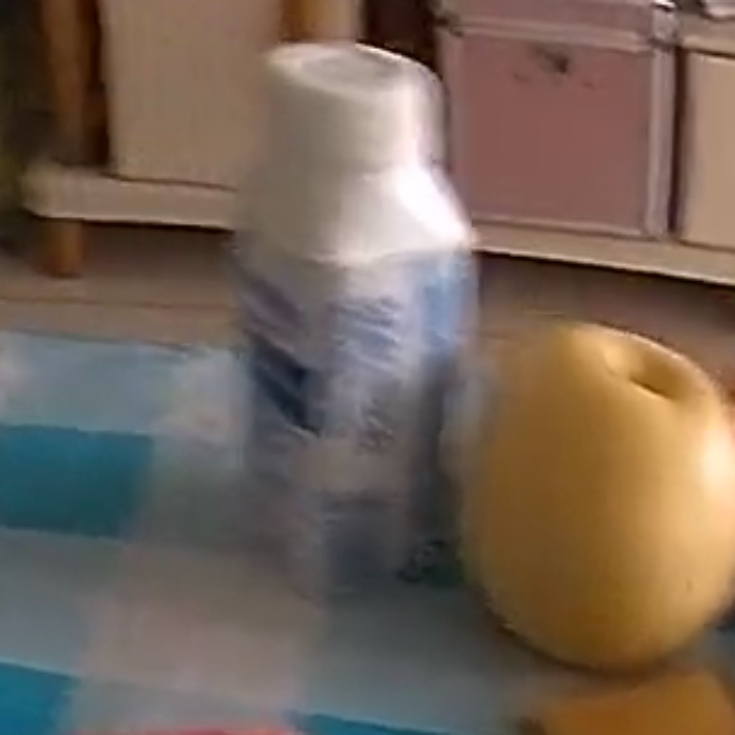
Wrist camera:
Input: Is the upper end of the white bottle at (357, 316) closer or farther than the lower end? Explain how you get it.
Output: Ends: upper (342, 32); lower (351, 601)
Axis, lower to upper (right, down, forward): [0.03, -0.91, -0.42]
Result: Closer
